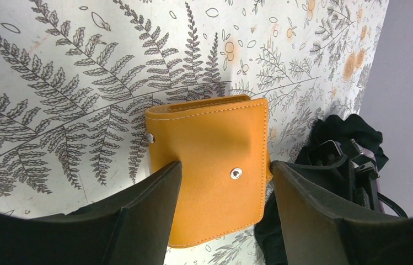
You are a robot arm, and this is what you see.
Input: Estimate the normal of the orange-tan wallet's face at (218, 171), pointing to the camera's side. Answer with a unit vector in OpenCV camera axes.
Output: x=0.26, y=0.31, z=-0.91
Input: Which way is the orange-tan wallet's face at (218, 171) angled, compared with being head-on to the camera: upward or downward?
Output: downward
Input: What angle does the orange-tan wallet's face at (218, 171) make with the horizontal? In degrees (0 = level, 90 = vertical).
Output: 25°
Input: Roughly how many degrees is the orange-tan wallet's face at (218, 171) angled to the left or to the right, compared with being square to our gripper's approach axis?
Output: to the right by 24°
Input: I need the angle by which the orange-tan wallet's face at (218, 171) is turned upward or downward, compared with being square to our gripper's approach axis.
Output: upward by 30°
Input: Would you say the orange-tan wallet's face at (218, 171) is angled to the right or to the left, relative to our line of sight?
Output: to the right
